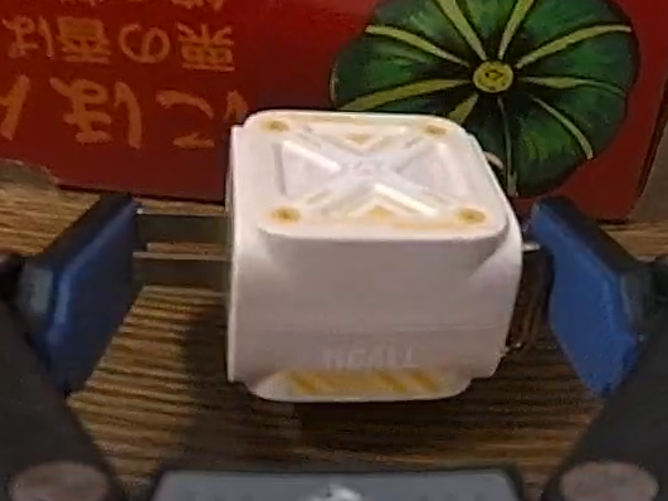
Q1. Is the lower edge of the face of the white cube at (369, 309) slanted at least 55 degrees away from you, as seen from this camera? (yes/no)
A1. No

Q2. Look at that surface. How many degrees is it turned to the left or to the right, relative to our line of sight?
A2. 5 degrees right

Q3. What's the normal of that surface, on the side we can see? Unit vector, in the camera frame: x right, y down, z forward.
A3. x=0.04, y=0.48, z=-0.87

